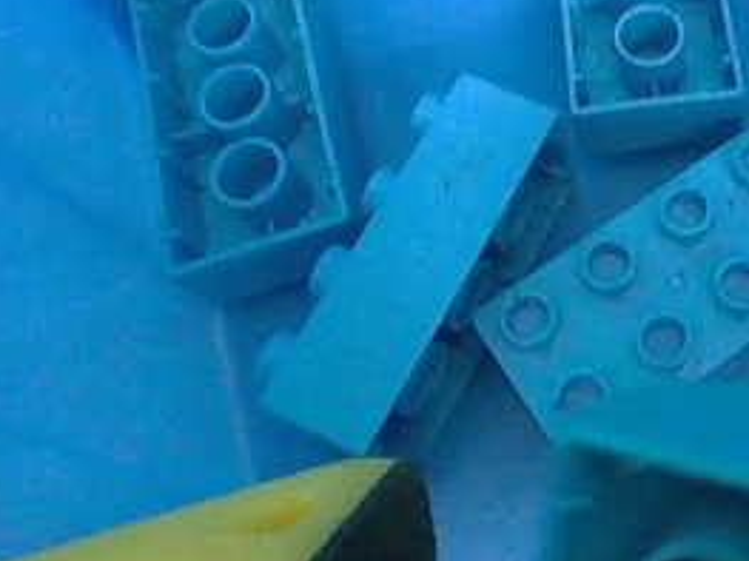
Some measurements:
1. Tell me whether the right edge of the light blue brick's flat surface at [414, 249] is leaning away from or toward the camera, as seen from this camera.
toward
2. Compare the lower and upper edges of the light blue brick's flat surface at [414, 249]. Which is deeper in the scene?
upper
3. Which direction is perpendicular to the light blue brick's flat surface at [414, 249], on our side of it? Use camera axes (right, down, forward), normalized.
(-0.23, -0.29, -0.93)
